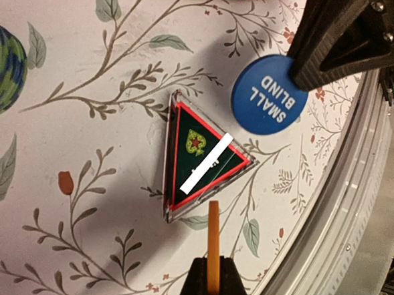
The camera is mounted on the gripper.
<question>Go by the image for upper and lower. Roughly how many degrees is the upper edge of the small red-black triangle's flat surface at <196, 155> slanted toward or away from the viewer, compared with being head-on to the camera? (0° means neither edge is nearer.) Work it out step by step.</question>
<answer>Normal (right, down, forward): [0.41, -0.01, -0.91]
Result: 1 degree toward</answer>
